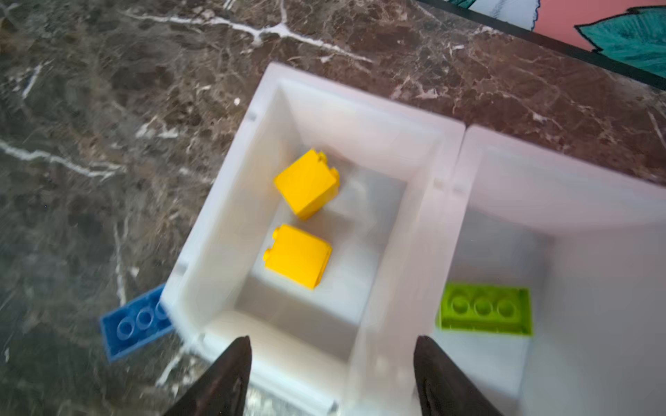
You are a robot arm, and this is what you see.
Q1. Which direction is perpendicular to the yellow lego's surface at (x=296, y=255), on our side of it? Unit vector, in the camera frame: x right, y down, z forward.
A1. (-0.07, -0.21, -0.98)

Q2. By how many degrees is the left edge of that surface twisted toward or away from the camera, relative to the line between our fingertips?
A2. 5° away

